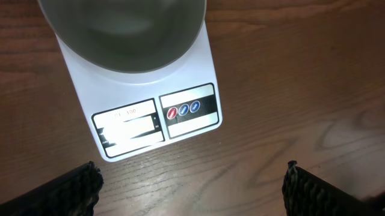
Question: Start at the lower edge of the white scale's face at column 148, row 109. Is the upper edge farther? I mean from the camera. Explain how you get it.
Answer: Normal (right, down, forward): (0.31, 0.24, -0.92)
Result: no

